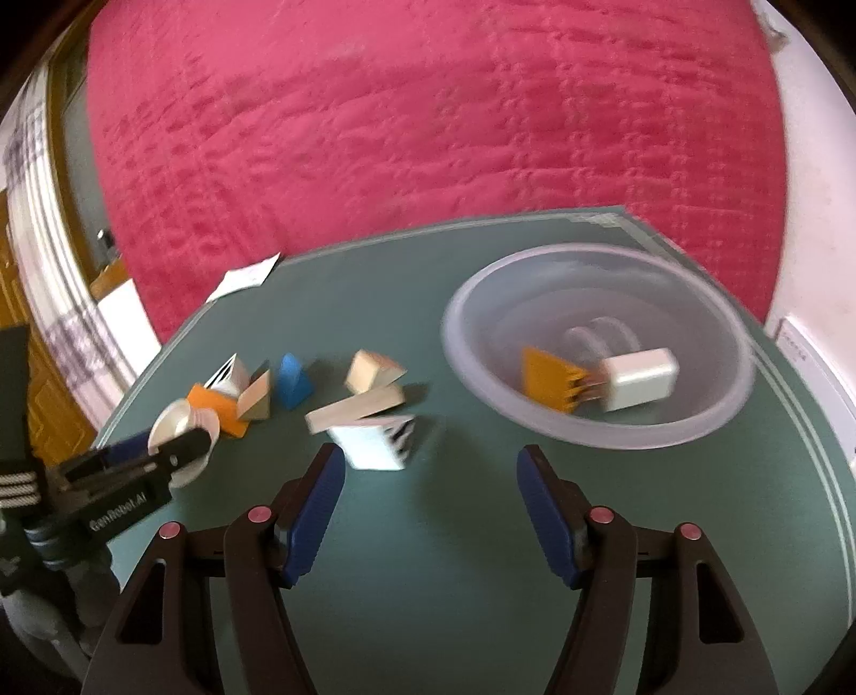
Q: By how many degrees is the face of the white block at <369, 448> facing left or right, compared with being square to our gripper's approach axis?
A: Left by 8°
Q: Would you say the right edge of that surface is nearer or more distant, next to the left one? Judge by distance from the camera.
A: Nearer
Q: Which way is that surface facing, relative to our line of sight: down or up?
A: Down
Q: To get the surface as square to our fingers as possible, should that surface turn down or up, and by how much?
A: Turn it up by 24°
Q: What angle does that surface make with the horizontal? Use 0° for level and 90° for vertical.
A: 87°
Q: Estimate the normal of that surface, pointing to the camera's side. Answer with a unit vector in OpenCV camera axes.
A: (-0.13, 0.58, -0.80)
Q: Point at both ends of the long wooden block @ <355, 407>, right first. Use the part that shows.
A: <403, 391> and <307, 423>
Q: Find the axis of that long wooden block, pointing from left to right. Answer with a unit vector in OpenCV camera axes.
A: (0.94, -0.32, 0.12)
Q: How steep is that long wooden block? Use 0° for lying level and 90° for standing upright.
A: 1°
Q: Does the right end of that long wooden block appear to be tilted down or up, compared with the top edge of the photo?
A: Up
